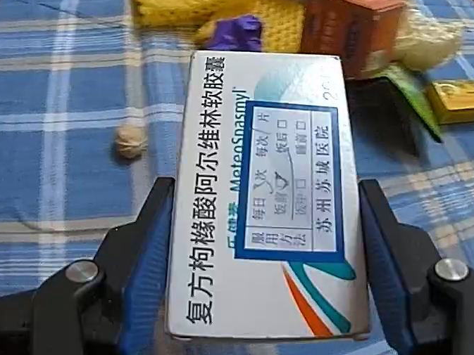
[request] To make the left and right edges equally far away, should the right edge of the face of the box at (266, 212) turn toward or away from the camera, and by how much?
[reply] Turn it toward the camera by 4°.
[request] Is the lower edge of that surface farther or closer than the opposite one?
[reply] Closer.
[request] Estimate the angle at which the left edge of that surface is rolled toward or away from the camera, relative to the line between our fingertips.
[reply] Toward by 4°.
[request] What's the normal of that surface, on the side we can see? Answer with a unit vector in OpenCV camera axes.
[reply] x=0.01, y=-0.42, z=-0.91
